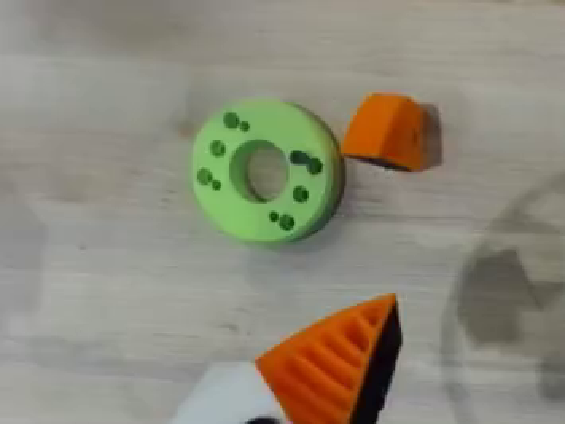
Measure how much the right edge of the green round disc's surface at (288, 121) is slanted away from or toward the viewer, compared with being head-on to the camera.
24° toward the viewer

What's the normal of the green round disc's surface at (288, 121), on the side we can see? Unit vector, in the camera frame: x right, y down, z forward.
[-0.42, 0.00, -0.91]

